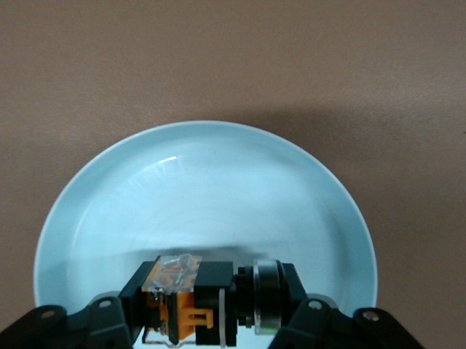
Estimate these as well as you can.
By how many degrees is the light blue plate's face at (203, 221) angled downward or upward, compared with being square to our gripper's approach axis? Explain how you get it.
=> Normal (right, down, forward): (0.00, 0.15, -0.99)
Fingers: (0.01, -0.08, 1.00)
Result: 4 degrees down
